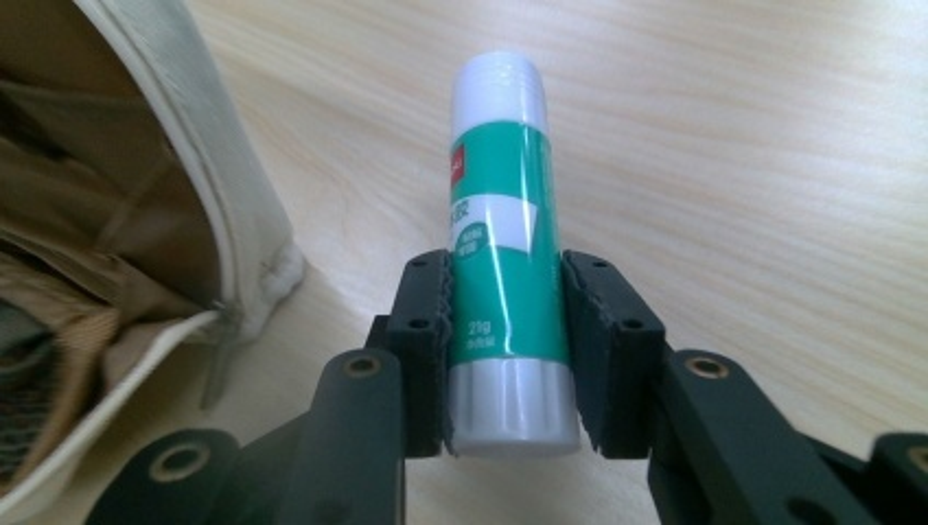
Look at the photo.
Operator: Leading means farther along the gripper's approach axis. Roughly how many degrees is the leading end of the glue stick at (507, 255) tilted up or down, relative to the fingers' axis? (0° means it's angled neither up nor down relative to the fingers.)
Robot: 42° up
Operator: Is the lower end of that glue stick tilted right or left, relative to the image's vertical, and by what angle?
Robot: 4° right
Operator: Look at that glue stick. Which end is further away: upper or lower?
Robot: Upper
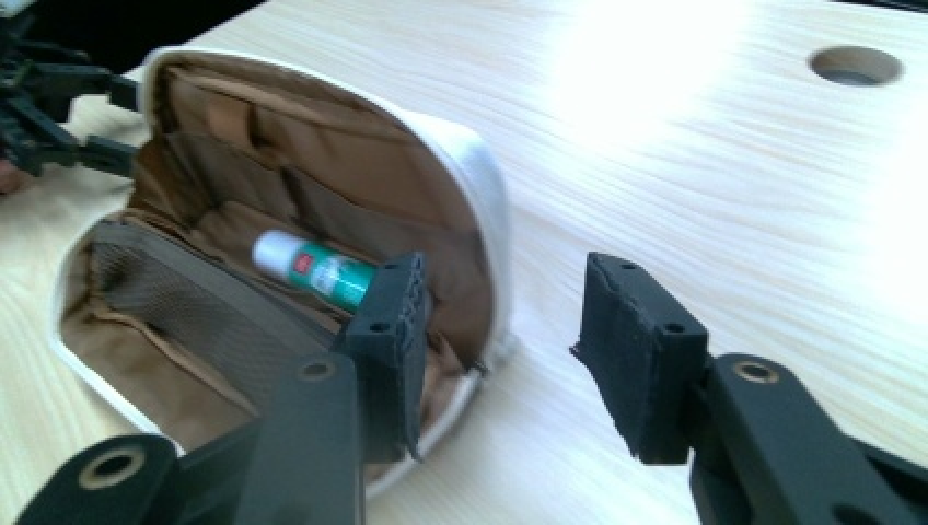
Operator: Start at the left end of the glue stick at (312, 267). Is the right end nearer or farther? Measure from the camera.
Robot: Nearer
